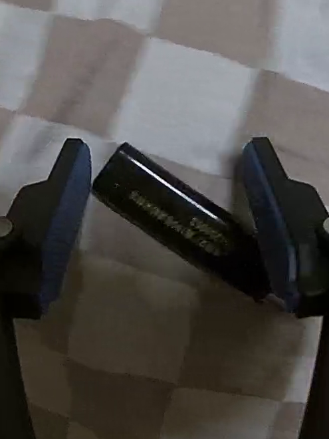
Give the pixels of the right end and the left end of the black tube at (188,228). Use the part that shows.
(275,286) and (104,164)

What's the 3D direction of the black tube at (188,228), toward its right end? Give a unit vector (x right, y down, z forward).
[0.80, 0.61, 0.00]

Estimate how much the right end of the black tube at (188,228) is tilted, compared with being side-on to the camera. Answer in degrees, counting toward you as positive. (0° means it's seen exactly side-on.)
-4

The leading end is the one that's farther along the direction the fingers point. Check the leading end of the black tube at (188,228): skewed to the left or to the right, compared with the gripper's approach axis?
Left

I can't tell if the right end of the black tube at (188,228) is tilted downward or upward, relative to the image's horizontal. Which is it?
Down

